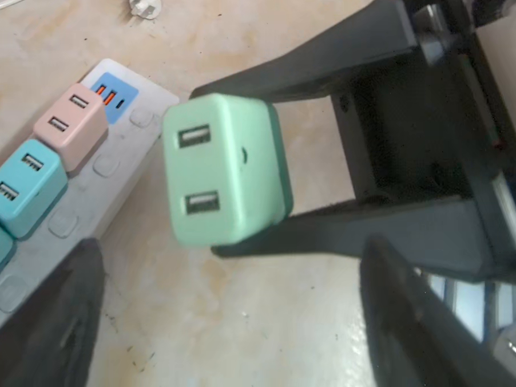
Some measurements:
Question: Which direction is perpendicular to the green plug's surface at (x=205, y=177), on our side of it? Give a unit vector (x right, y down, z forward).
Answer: [-0.40, 0.13, -0.91]

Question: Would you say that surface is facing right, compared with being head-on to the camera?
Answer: no

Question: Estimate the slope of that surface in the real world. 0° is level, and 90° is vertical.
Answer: 45 degrees

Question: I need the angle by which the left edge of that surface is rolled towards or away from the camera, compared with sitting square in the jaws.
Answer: away from the camera by 28 degrees

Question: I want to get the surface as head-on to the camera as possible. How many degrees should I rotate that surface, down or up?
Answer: turn it up by 6 degrees

